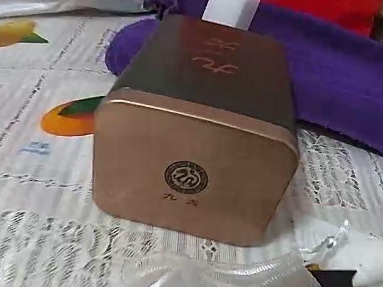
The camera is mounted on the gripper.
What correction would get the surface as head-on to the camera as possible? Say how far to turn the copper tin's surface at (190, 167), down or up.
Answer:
turn it 36 deg up
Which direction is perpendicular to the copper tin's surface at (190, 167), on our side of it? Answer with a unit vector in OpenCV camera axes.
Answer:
[-0.13, 0.53, -0.84]
